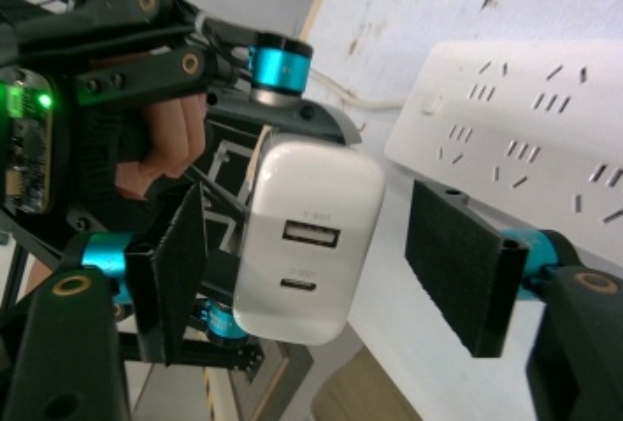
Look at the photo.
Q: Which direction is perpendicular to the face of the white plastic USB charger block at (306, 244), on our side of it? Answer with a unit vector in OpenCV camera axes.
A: [-0.04, 0.29, -0.96]
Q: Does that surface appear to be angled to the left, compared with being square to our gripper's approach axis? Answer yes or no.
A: yes
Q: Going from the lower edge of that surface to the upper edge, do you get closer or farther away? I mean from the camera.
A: closer
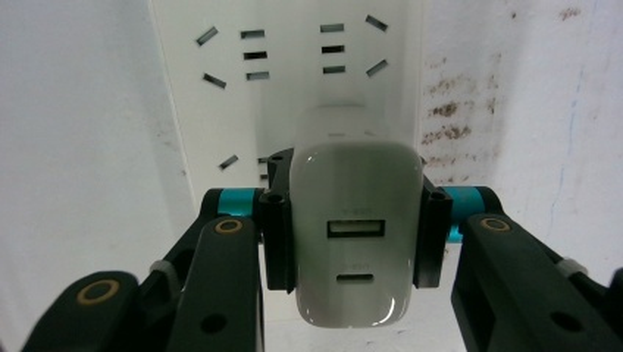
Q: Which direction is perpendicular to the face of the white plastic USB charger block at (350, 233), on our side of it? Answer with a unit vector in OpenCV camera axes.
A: [0.01, 0.31, -0.95]
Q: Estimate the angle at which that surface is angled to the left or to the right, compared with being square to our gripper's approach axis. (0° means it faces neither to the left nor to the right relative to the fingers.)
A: 0°
